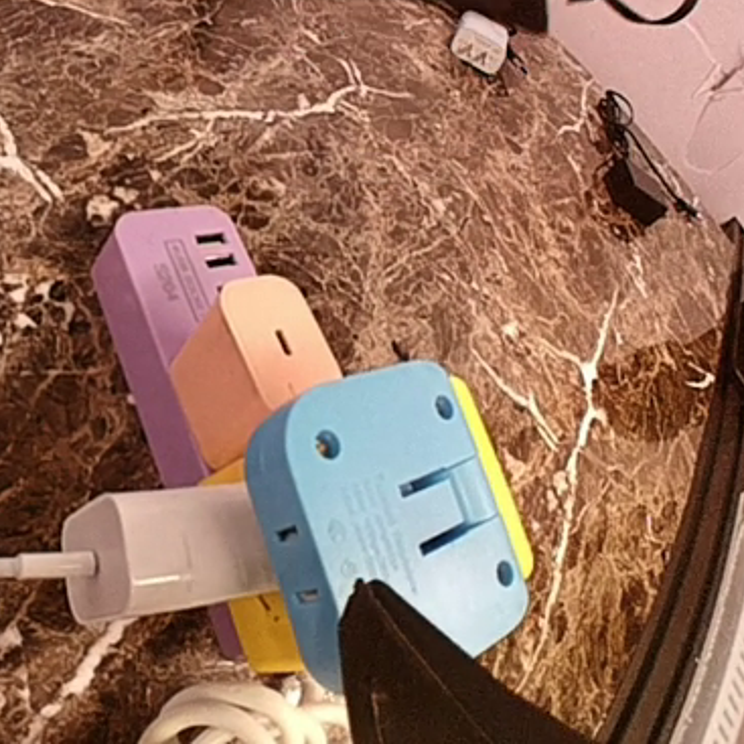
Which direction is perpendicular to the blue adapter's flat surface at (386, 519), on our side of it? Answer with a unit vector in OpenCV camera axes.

(0.62, -0.39, -0.69)

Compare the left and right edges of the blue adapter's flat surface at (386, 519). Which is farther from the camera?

the right edge

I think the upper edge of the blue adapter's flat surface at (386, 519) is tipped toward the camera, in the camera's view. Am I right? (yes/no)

no

